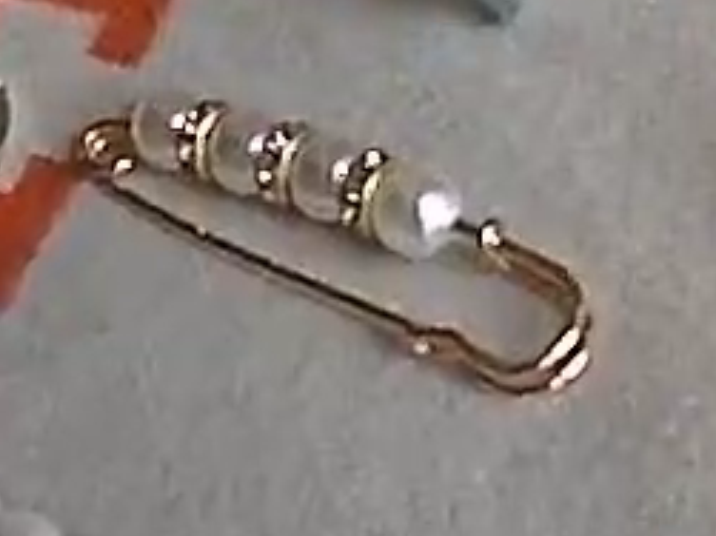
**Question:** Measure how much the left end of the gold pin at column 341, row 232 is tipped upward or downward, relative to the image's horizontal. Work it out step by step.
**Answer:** Ends: left column 90, row 113; right column 590, row 355
Result: up by 26 degrees

